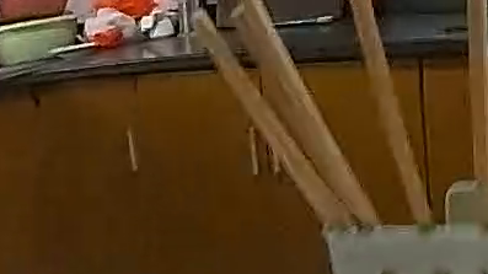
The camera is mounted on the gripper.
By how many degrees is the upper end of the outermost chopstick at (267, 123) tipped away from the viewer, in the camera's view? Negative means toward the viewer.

-17

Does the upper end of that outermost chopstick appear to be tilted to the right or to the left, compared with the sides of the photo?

left

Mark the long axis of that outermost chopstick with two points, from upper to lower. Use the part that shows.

(195, 14) and (343, 229)

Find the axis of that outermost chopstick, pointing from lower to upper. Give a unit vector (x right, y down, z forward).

x=-0.57, y=-0.77, z=-0.27

